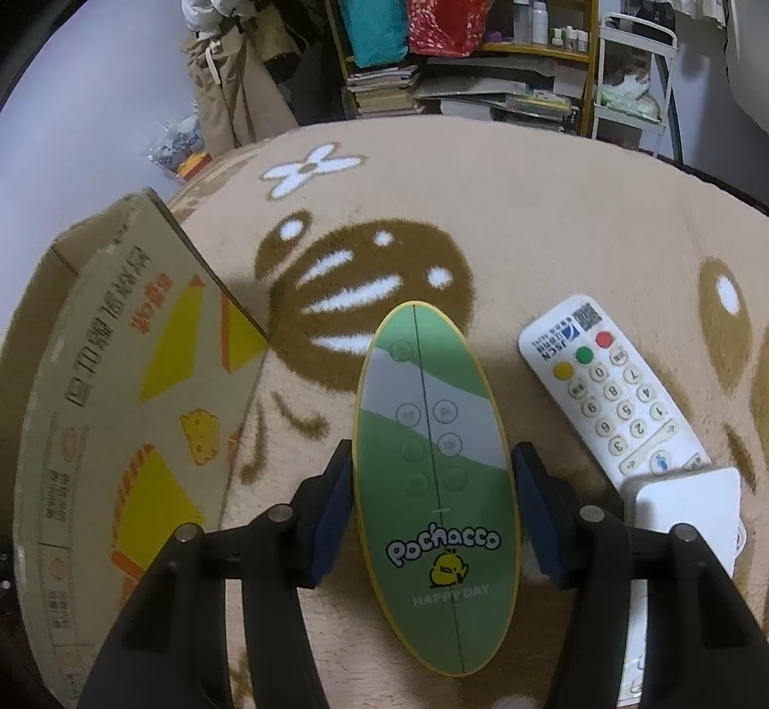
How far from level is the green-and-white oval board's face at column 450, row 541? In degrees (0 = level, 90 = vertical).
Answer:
11 degrees
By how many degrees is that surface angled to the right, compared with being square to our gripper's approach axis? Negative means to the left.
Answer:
3
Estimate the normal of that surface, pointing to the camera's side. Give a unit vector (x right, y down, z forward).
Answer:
x=-0.10, y=-0.36, z=-0.93
